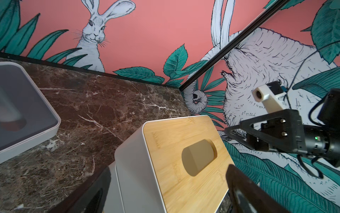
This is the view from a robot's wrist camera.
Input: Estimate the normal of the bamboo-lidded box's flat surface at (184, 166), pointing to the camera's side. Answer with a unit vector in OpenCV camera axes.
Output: (0.65, -0.51, -0.56)
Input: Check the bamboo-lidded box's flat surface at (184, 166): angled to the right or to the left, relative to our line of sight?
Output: Right.
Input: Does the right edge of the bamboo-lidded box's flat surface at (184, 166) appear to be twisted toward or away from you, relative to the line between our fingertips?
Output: Away.
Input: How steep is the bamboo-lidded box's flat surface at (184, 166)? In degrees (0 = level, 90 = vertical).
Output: 0 deg.
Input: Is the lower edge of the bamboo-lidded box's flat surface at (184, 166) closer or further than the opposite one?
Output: Closer.
